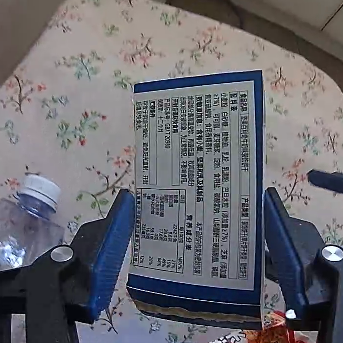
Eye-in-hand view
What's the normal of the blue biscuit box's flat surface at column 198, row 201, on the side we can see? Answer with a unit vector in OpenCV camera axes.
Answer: (-0.36, -0.09, -0.93)
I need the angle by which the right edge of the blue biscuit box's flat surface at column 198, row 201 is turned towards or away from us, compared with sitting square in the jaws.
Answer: towards by 17°
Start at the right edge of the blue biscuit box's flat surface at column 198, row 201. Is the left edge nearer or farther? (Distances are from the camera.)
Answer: farther
